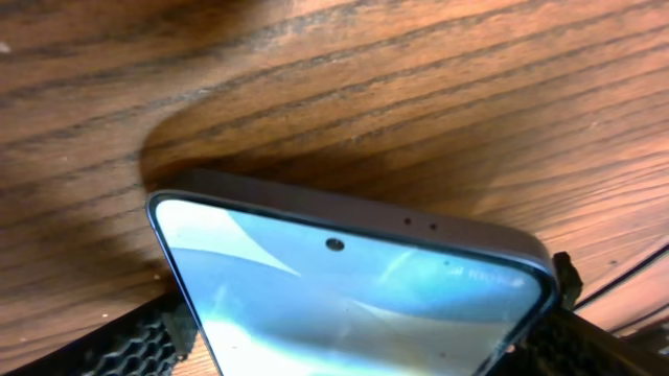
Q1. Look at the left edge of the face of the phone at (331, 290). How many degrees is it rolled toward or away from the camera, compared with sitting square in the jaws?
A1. 6° away from the camera

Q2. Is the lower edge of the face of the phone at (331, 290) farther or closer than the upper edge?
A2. farther

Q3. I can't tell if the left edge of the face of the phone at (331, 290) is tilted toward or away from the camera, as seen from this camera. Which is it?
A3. away from the camera

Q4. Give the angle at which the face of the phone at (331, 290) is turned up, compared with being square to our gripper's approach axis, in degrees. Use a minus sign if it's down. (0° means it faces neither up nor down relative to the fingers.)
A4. -12

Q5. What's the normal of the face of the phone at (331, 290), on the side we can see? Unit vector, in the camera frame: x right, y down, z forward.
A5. x=-0.12, y=0.61, z=-0.78

